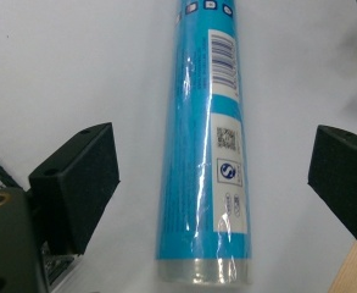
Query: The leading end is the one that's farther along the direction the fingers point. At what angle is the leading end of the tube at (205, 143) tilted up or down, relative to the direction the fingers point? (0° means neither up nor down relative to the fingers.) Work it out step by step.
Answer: Ends: upper (208, 0); lower (202, 285)
Axis, lower to upper (right, down, forward): (0.06, -0.92, 0.39)
Fingers: (0.06, -0.30, 0.95)
Result: up by 49 degrees
